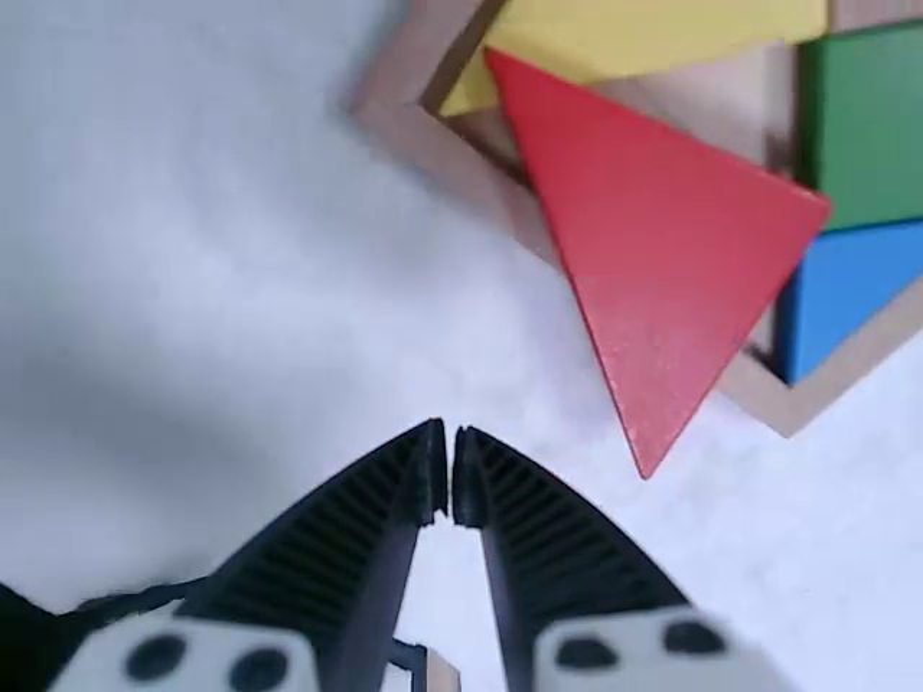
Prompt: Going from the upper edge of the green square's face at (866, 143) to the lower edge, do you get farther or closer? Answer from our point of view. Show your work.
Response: Normal (right, down, forward): (-0.03, 0.39, -0.92)
Result: farther

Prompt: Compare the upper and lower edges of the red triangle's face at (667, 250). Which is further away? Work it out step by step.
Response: Normal (right, down, forward): (-0.12, 0.36, -0.92)
Result: lower

